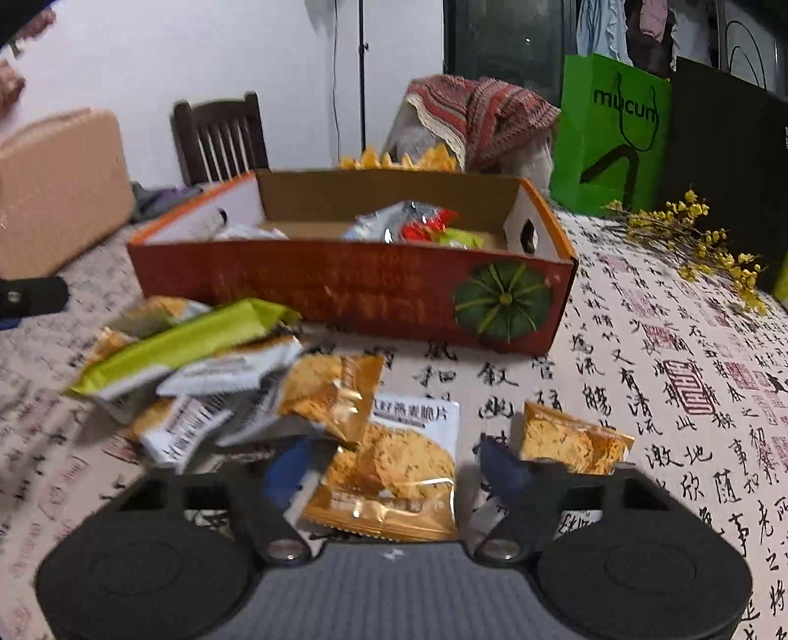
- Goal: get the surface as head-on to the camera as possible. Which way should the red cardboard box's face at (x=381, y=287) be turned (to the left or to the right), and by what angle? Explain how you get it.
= Normal (right, down, forward): (-0.18, 0.60, -0.78)
Result: Turn it to the right by 14 degrees
